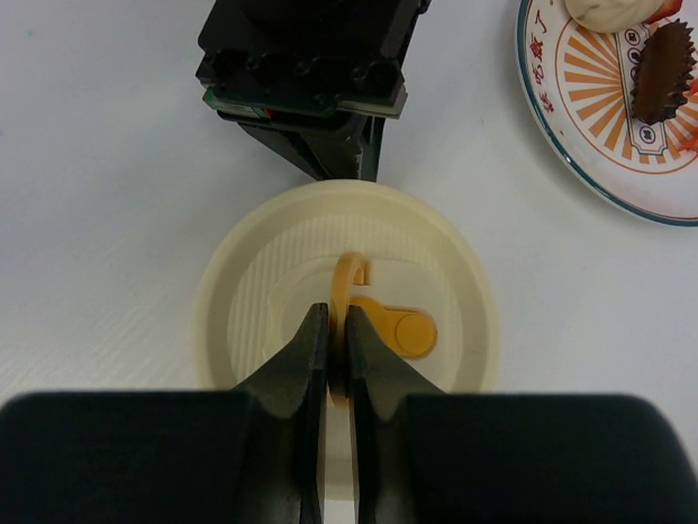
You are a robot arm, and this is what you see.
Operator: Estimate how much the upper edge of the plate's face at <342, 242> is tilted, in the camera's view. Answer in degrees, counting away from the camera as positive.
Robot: 9
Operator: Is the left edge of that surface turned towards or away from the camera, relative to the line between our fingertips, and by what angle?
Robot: 7 degrees towards
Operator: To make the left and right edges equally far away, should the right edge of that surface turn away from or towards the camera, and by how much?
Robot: turn it 7 degrees towards the camera
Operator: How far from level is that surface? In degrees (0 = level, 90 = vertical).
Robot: 6 degrees
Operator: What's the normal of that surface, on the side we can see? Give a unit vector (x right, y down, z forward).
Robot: [0.13, -0.11, -0.99]
